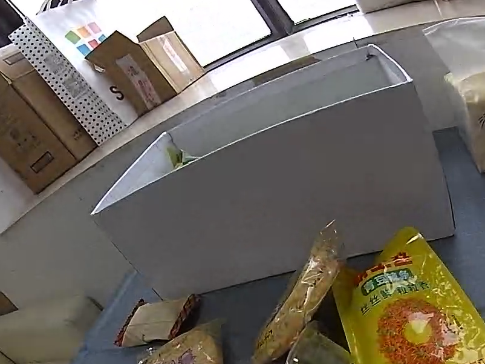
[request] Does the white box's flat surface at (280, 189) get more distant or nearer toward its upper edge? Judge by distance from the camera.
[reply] Nearer.
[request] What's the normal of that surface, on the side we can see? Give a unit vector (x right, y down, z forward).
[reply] (-0.18, 0.47, -0.86)
